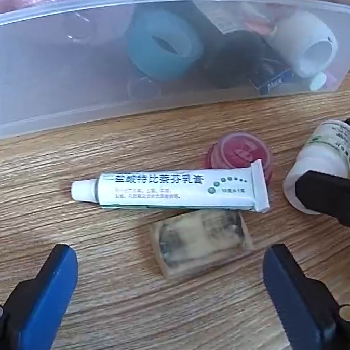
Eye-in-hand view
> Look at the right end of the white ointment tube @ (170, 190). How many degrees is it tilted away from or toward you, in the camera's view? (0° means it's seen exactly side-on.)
toward me by 3°
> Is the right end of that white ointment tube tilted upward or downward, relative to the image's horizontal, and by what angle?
0°
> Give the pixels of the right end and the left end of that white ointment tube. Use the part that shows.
(269, 188) and (71, 190)
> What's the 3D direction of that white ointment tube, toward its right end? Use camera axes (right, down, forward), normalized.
(1.00, -0.01, -0.03)
